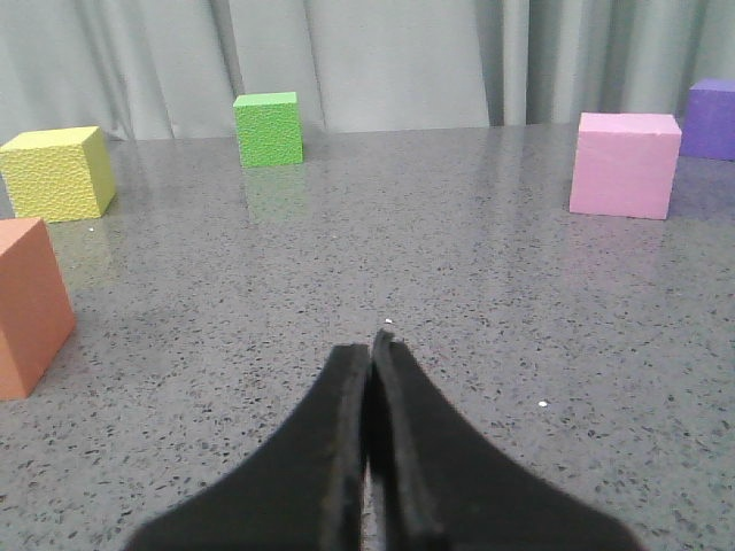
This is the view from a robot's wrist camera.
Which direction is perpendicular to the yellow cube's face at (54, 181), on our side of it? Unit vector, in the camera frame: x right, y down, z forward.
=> (0.24, 0.46, -0.86)
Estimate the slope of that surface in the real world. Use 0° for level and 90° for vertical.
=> 89 degrees
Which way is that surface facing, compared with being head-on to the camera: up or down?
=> Down
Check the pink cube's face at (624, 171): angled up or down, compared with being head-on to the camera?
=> Down
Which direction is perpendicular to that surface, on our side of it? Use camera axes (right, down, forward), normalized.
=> (-0.36, 0.45, -0.81)
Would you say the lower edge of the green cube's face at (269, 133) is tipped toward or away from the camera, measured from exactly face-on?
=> Away from the camera
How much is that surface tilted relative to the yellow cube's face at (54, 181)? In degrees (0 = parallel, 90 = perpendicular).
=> 5 degrees
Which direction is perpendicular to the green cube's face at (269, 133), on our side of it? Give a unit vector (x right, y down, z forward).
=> (0.16, 0.48, -0.86)
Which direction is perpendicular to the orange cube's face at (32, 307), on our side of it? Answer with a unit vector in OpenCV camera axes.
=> (0.99, -0.08, 0.06)
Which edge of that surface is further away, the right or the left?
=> The right edge
